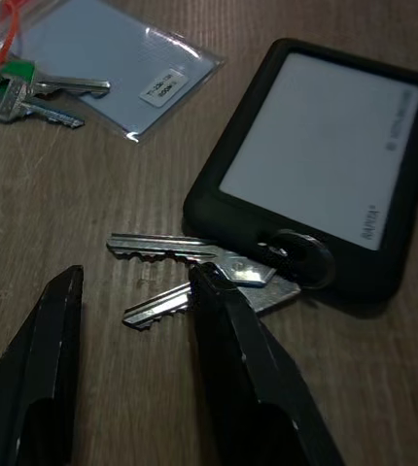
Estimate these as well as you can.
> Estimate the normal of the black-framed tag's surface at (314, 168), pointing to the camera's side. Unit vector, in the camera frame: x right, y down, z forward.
(0.12, -0.49, -0.86)
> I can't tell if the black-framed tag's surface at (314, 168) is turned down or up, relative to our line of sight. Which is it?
Up
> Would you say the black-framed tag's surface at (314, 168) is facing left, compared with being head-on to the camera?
No
